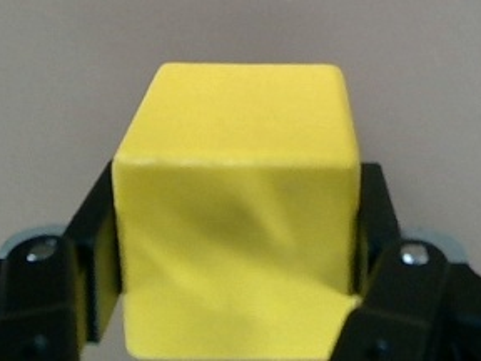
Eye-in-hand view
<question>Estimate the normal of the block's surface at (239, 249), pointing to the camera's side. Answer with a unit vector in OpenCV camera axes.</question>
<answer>(-0.09, 0.43, -0.90)</answer>
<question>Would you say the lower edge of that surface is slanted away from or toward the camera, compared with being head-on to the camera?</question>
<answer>away</answer>
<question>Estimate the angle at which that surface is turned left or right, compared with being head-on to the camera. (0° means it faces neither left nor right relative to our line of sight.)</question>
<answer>6° left</answer>
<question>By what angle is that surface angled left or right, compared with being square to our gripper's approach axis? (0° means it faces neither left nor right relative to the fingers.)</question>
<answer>1° left</answer>
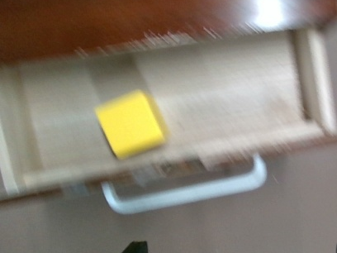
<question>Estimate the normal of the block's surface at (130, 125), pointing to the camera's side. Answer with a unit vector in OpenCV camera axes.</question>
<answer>(-0.19, -0.09, -0.98)</answer>
